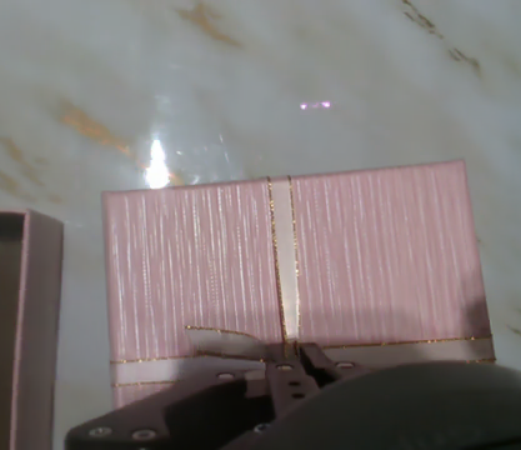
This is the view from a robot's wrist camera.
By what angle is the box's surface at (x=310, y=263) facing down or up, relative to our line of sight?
3 degrees up
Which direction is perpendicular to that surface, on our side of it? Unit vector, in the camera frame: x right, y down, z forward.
[0.06, -0.12, -0.99]
